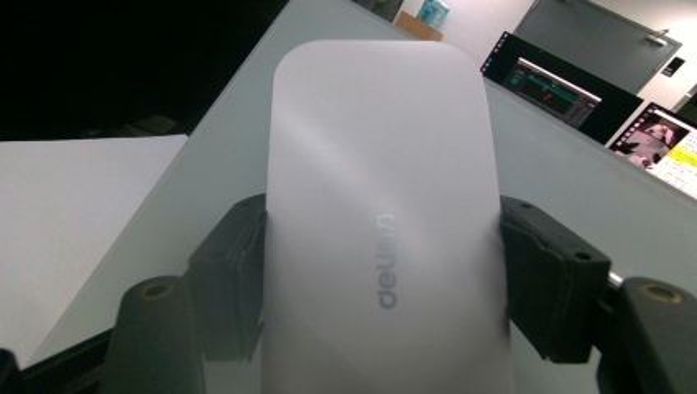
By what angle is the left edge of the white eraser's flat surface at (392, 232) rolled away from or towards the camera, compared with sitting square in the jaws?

0 degrees.

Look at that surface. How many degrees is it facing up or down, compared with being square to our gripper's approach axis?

Up by 31 degrees.

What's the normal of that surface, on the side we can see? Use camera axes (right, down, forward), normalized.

[0.01, -0.23, -0.97]

